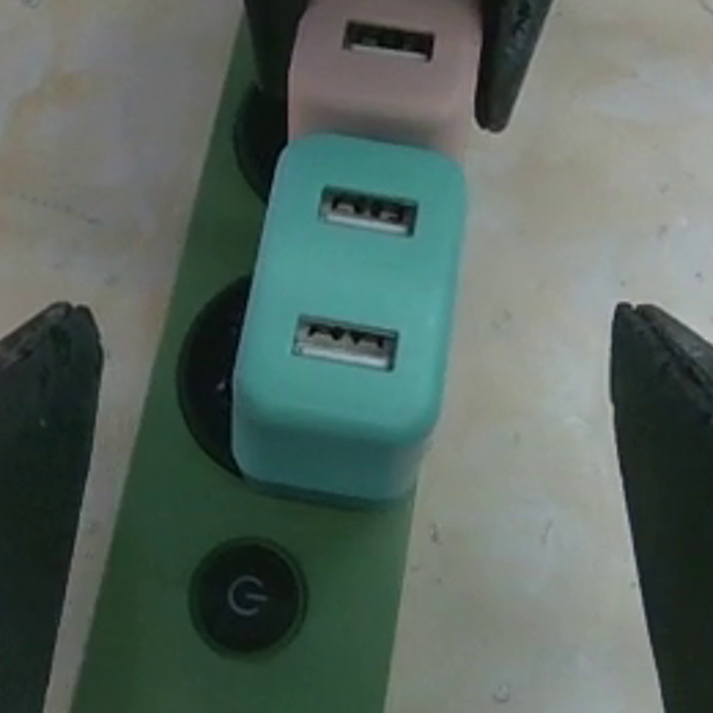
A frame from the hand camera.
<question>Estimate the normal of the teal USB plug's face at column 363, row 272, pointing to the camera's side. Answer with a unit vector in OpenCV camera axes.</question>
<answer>[0.01, -0.25, -0.97]</answer>
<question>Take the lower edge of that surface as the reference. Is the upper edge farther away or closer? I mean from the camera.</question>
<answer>farther away</answer>
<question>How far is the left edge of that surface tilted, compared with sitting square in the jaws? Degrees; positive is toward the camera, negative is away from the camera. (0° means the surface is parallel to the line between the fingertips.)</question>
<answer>0</answer>
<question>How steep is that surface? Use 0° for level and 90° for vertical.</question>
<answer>4°</answer>
